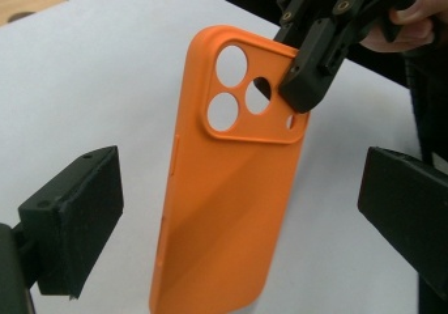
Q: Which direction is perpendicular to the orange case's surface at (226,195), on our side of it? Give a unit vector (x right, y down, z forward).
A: x=0.49, y=0.32, z=-0.81
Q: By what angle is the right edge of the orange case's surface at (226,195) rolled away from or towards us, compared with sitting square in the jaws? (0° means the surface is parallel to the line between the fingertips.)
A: Away by 27°
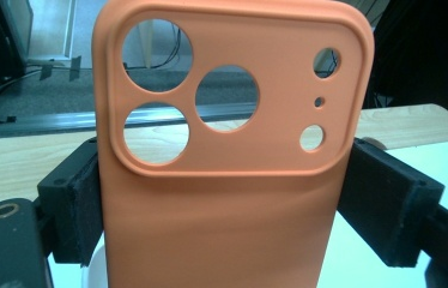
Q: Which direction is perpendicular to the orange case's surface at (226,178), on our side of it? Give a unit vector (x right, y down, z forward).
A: x=0.20, y=0.32, z=-0.93
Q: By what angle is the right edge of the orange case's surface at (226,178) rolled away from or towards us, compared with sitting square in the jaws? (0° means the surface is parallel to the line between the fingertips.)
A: Away by 6°
